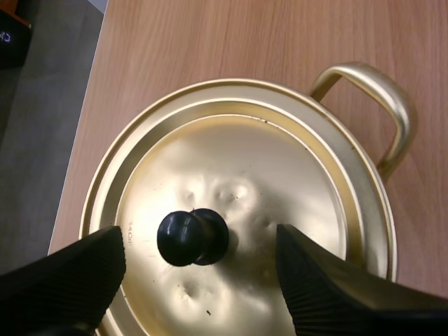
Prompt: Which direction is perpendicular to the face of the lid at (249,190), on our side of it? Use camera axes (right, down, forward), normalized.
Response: [-0.36, -0.22, -0.91]

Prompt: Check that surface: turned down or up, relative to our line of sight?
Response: up

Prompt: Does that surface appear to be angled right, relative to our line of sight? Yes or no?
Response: no

